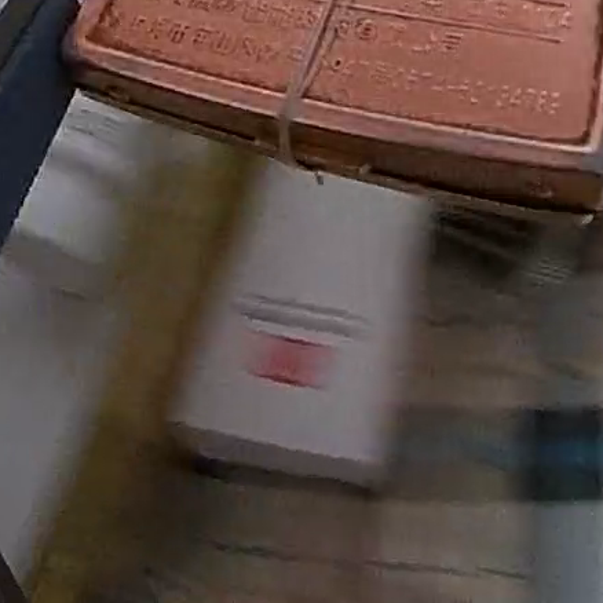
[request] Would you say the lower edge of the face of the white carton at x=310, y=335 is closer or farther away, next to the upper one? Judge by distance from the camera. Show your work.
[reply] Normal (right, down, forward): (-0.13, -0.41, -0.90)
Result: closer
